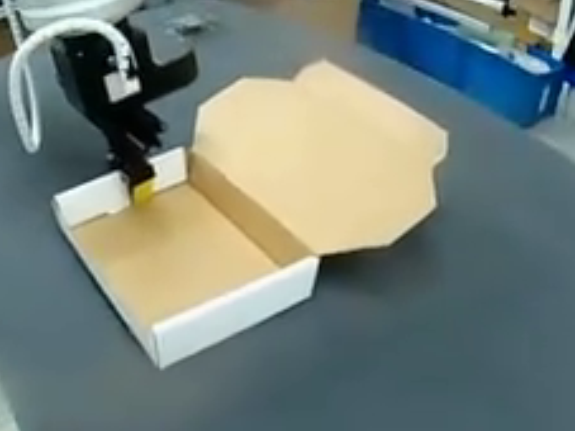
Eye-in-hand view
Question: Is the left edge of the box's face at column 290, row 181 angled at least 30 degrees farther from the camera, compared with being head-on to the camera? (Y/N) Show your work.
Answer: Normal (right, down, forward): (-0.17, -0.63, -0.76)
Result: N

